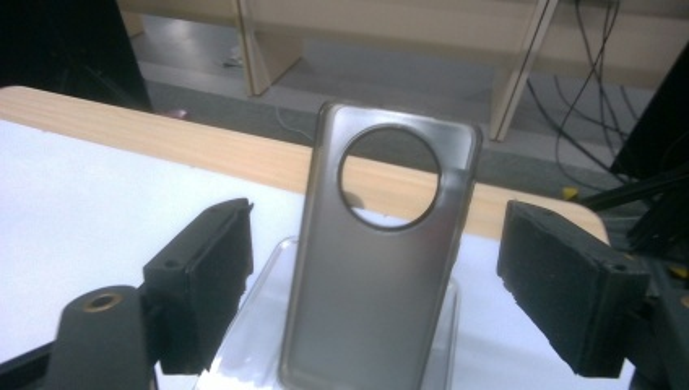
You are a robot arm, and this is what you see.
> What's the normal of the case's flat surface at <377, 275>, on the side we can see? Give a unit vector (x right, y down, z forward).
x=-0.23, y=0.17, z=-0.96
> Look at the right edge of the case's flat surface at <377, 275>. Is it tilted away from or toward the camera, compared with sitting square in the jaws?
Toward the camera
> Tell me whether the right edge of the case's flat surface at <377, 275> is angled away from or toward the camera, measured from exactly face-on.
Toward the camera
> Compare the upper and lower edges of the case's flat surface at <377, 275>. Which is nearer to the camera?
The upper edge
